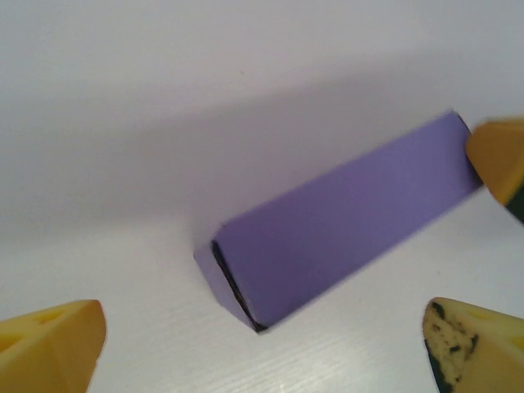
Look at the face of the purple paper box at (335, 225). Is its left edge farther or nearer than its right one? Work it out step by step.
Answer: Normal (right, down, forward): (0.27, -0.19, -0.95)
Result: nearer
